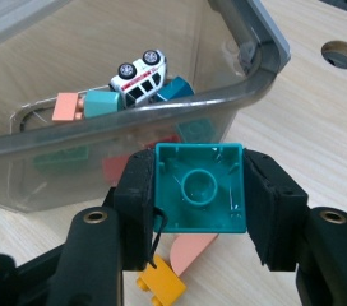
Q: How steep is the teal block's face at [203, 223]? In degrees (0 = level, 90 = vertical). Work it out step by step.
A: Normal (right, down, forward): [-0.04, -0.32, -0.95]
Up: [-0.01, -0.47, -0.88]
Result: 10 degrees
